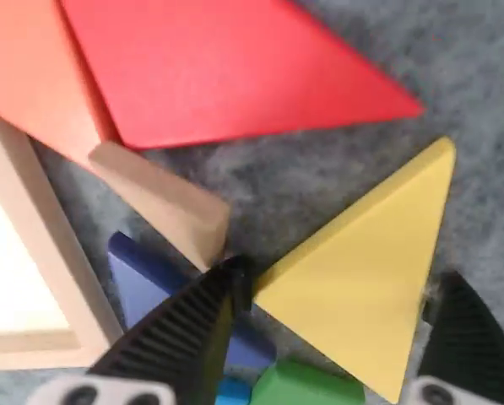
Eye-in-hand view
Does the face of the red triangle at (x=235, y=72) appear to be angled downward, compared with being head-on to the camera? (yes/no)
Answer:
Yes
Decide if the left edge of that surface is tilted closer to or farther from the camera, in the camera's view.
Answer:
Farther from the camera
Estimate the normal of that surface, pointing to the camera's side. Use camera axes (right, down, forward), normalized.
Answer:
(-0.16, 0.53, -0.83)
